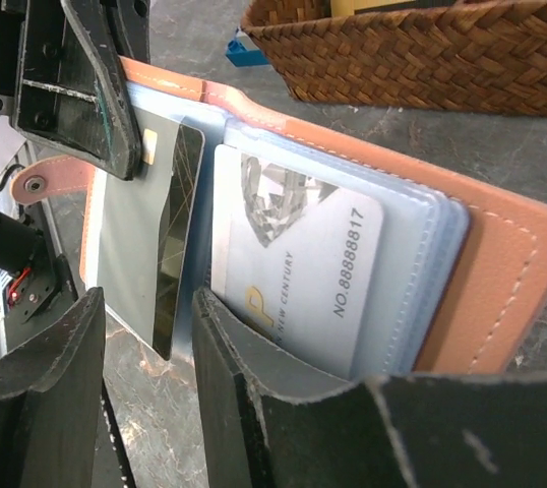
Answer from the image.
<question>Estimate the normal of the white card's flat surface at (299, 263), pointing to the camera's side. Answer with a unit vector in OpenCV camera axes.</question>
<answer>(-0.76, 0.21, -0.62)</answer>
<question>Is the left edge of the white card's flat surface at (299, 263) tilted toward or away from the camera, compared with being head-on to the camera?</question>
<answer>away</answer>
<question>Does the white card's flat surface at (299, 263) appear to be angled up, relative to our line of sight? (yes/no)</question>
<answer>no</answer>
